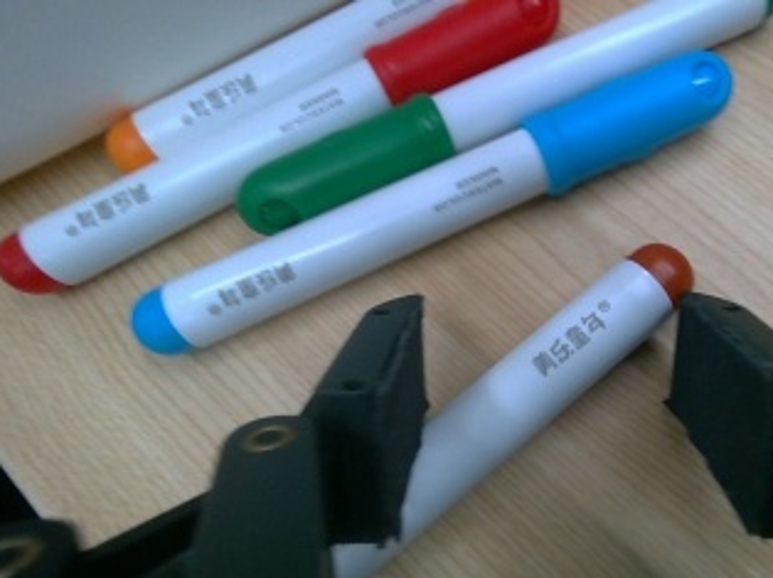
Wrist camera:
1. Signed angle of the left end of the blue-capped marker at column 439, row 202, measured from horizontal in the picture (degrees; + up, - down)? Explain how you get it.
Ends: left column 137, row 337; right column 730, row 73
Result: -24
